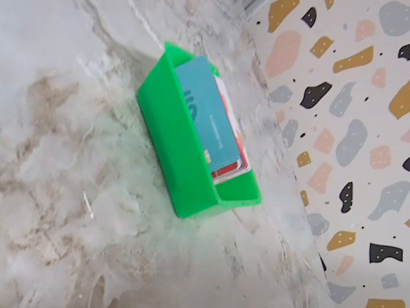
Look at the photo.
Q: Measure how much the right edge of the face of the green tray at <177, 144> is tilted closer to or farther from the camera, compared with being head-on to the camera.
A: Closer by 43°
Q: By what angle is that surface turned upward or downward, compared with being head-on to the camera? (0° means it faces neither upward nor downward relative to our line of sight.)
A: Down by 3°
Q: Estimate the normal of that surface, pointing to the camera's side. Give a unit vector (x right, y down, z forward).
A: [-0.64, 0.04, -0.77]
